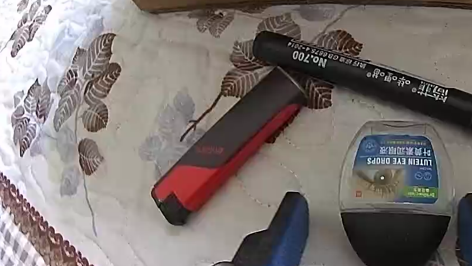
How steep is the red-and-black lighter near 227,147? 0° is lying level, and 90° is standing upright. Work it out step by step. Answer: Ends: left 161,214; right 296,82
Axis, right to left (right, down, forward): [-0.73, 0.68, 0.06]
Up: [-0.44, -0.38, -0.81]
Result: 1 degree
